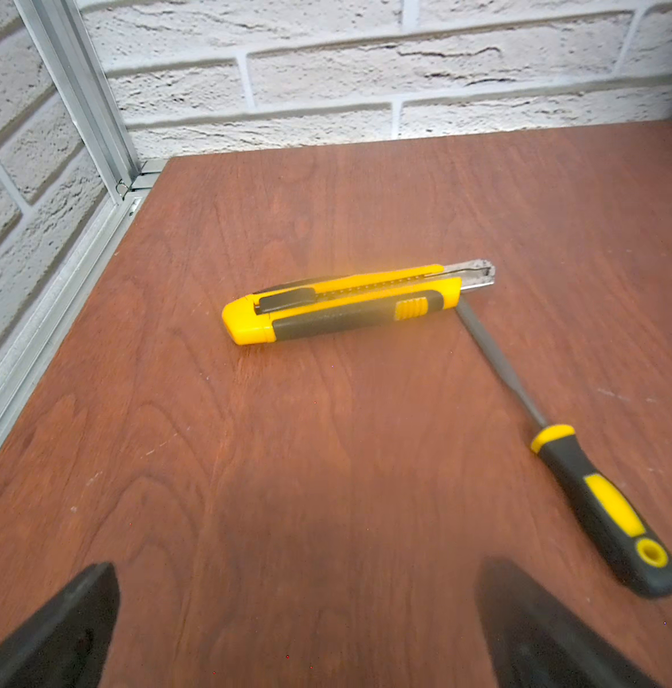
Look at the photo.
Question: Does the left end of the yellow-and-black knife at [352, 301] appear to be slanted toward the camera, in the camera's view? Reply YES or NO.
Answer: YES

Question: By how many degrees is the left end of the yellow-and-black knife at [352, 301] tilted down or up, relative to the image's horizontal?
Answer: Down by 9 degrees.

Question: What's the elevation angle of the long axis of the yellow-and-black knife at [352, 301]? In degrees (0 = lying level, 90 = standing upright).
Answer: 3 degrees.

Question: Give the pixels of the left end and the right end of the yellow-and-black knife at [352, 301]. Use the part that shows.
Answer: [223, 322] and [495, 278]

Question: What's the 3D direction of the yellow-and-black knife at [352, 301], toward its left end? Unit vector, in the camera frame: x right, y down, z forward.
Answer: x=-0.98, y=0.15, z=-0.12

